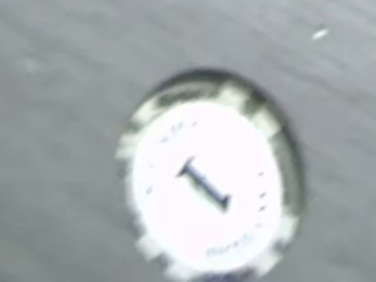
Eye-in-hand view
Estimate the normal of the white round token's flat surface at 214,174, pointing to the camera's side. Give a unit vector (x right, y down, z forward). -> (-0.36, 0.51, -0.78)
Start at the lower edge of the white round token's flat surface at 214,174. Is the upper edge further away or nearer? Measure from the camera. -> nearer
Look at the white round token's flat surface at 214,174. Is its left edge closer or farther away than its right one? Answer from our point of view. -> farther away
